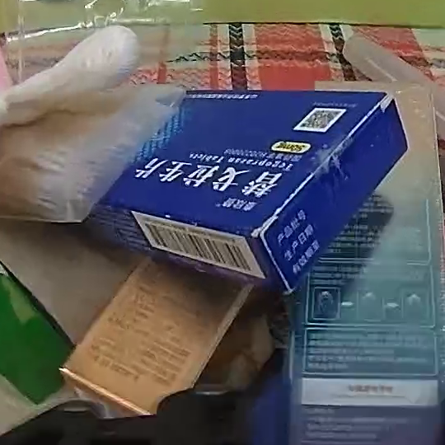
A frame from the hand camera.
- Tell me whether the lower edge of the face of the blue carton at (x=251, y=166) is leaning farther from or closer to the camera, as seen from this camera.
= Closer to the camera
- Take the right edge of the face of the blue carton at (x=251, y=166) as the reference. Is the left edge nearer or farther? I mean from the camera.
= Farther
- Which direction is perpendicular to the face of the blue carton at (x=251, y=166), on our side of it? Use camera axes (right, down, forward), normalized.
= [-0.39, -0.73, -0.56]
